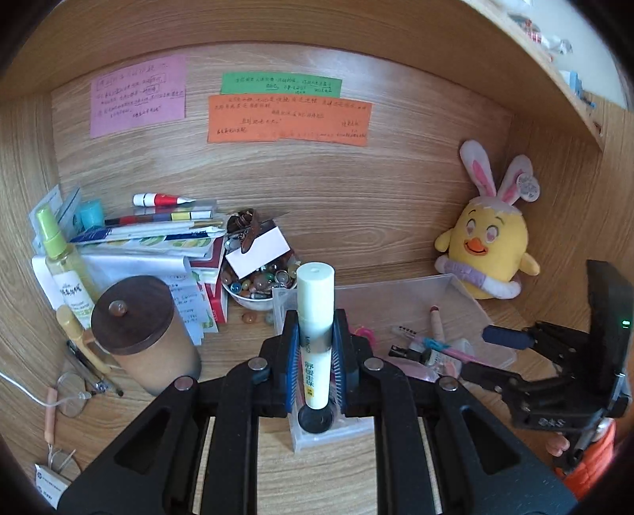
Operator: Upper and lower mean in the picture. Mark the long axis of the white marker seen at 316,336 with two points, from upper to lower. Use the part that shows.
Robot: 315,262 and 317,409
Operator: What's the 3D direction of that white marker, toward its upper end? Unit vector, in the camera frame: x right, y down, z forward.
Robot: (-0.01, -0.92, -0.39)
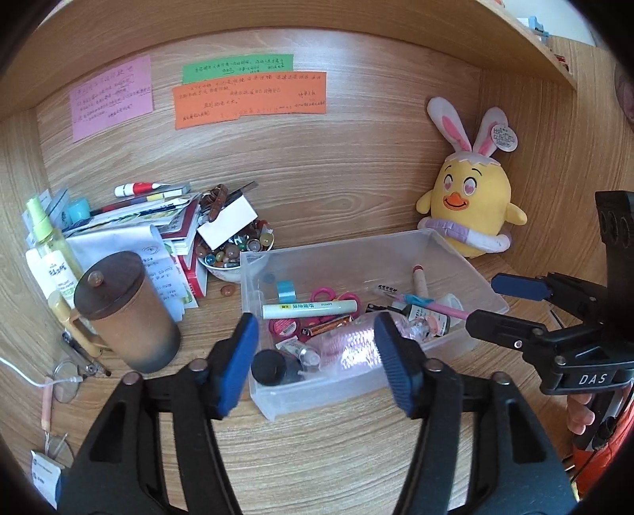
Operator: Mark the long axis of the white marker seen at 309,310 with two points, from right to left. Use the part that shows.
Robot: 357,305 and 262,313
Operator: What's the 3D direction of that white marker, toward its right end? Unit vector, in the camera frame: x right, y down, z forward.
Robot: (0.96, -0.02, 0.27)
